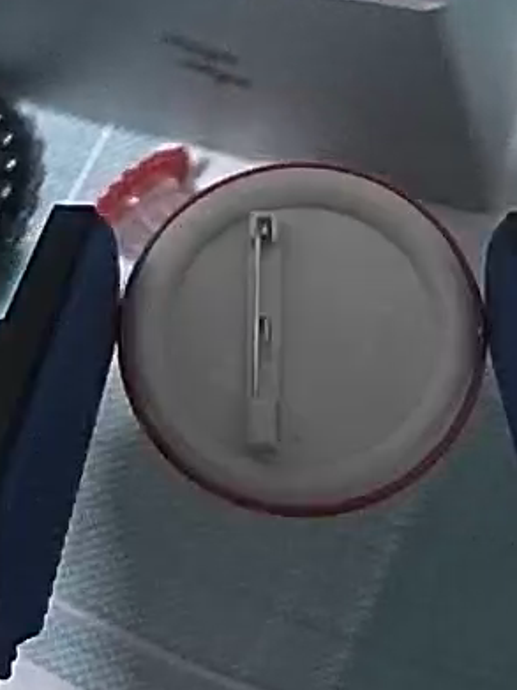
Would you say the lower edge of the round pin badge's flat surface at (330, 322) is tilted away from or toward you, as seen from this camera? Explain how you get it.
Normal (right, down, forward): x=0.03, y=-0.15, z=-0.99
Result: Toward.
